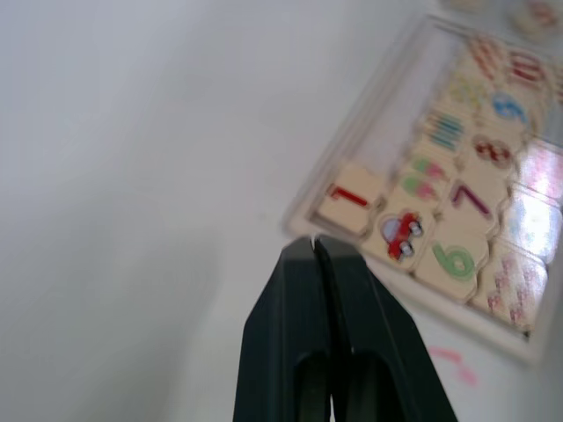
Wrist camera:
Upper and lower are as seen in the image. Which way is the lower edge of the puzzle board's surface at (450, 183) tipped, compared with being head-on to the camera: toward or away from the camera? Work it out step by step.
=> Normal (right, down, forward): (0.00, -0.42, -0.91)
Result: toward
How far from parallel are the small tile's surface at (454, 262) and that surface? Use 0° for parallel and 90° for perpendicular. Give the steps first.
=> Normal (right, down, forward): (0.01, -0.39, -0.92)
Other normal: (0.00, -0.42, -0.91)
Result: 2 degrees
